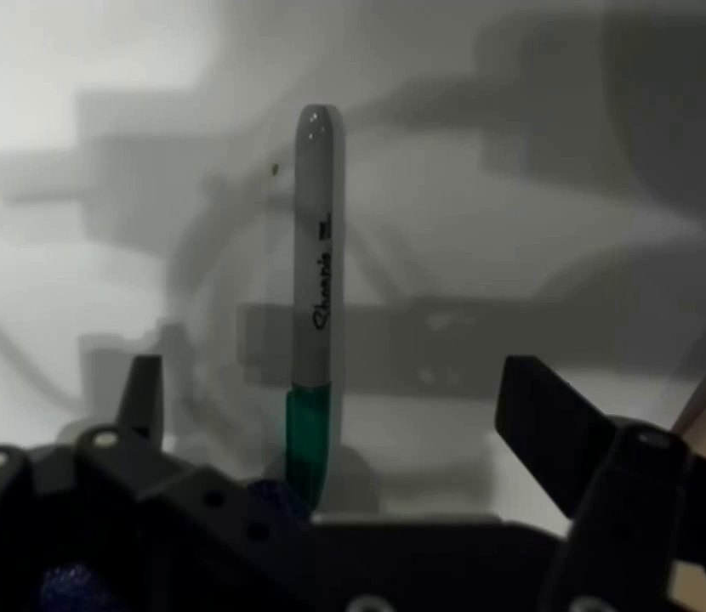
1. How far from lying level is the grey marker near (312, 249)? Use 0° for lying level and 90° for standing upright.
6 deg.
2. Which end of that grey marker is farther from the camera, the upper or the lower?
Lower.
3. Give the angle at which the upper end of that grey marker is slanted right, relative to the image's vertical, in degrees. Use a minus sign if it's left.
2
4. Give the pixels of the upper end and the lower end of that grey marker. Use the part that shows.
(316, 105) and (309, 388)
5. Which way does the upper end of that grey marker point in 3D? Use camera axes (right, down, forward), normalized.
[0.04, -0.96, -0.29]
